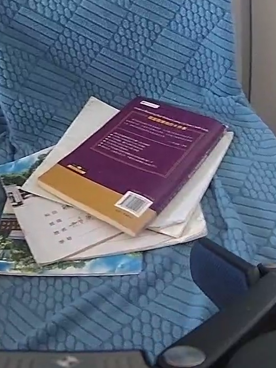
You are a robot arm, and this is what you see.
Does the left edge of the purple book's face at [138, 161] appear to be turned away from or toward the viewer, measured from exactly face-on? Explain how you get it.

Normal (right, down, forward): x=-0.12, y=-0.65, z=-0.75
Result: away

